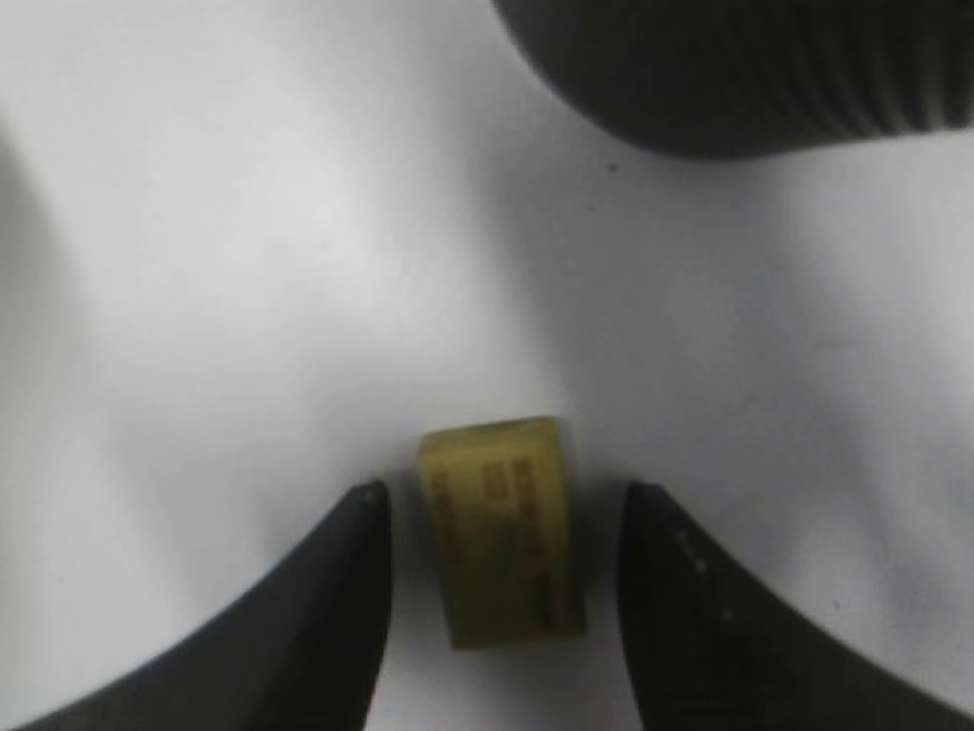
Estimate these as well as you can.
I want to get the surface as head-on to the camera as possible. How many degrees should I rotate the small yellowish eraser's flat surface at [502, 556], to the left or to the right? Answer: Turn it to the right by 2 degrees
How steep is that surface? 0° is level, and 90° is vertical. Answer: 1 degree
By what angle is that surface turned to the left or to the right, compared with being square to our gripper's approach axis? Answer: To the left by 2 degrees
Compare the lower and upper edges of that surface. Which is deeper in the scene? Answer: The lower edge
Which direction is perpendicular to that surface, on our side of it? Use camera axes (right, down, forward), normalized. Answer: (-0.05, 0.21, -0.98)
